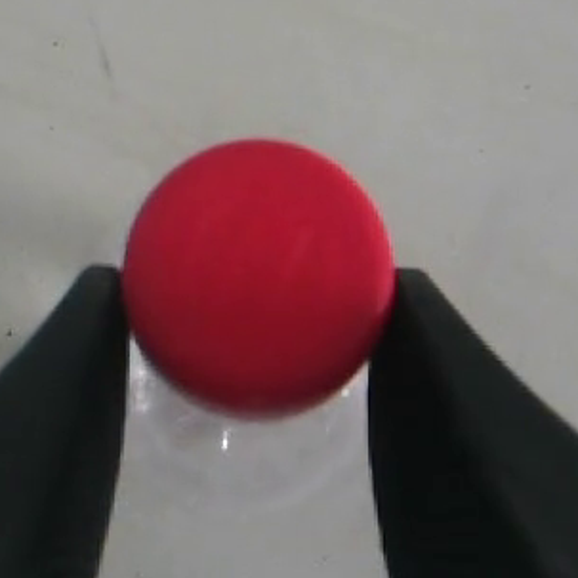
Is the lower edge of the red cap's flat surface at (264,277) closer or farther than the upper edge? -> Closer.
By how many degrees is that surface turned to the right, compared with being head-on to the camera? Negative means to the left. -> 3
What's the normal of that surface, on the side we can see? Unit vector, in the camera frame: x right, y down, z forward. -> x=0.07, y=-0.23, z=-0.97
